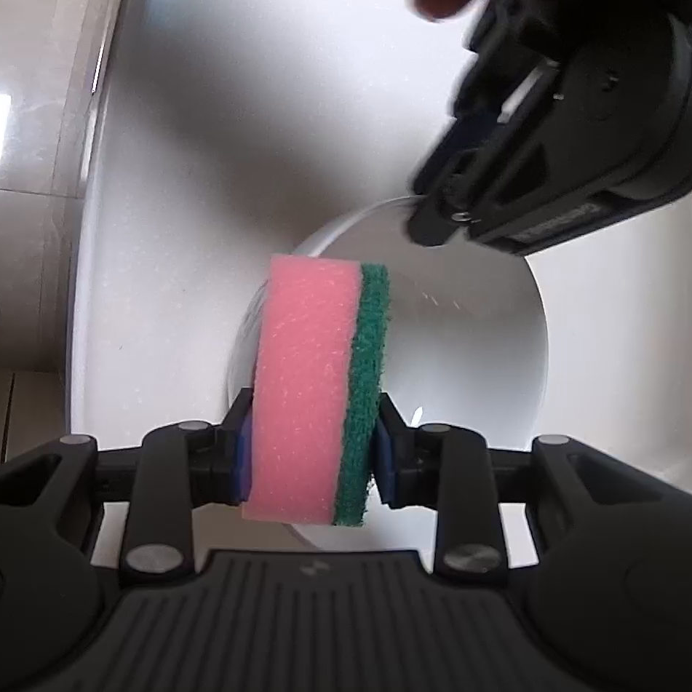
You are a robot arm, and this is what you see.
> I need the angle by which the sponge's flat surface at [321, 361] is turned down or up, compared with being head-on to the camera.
4 degrees up.
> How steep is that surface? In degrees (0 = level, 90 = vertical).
29 degrees.
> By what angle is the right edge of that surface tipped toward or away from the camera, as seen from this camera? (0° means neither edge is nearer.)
3 degrees away.
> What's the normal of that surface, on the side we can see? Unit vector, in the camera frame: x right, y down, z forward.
(0.09, -0.09, -0.99)
